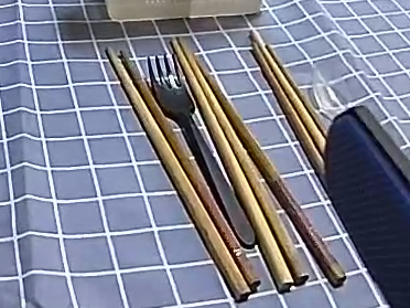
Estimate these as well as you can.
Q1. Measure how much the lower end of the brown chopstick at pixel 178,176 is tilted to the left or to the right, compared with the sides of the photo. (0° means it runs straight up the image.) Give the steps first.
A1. Ends: lower 244,299; upper 112,51
Result: to the right by 28°

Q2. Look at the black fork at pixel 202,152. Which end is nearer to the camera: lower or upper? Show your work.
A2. Ends: upper 152,57; lower 252,247
Axis, lower to upper (right, down, forward): x=-0.37, y=-0.69, z=0.63
Result: the lower end

